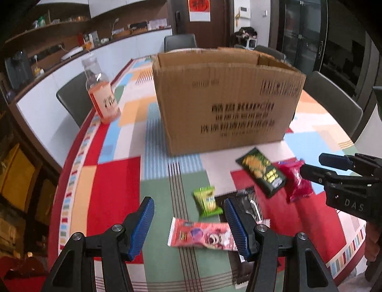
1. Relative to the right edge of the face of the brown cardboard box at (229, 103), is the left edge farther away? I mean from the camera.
Nope
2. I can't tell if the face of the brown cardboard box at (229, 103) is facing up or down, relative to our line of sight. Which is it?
Down
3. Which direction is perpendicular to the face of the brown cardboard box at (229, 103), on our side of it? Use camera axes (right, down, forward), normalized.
[0.16, 0.71, -0.69]
